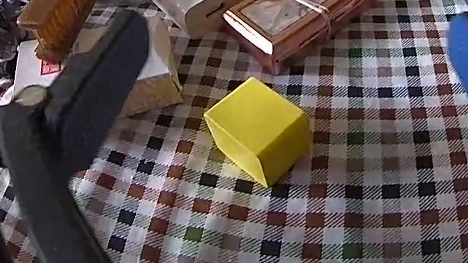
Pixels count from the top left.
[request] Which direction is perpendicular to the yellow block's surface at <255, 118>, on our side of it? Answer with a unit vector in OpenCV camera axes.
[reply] [-0.15, -0.50, -0.85]
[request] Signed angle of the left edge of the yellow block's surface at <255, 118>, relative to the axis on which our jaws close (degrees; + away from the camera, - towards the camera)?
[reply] 2
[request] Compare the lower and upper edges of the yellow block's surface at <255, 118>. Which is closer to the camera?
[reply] the lower edge
